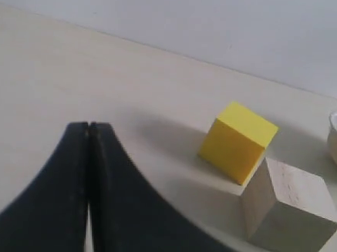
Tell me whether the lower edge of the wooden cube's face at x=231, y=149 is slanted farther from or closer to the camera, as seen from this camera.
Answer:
Farther.
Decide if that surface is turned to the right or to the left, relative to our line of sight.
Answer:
Left.
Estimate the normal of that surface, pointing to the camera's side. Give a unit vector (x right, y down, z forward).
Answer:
x=-0.47, y=0.39, z=-0.79
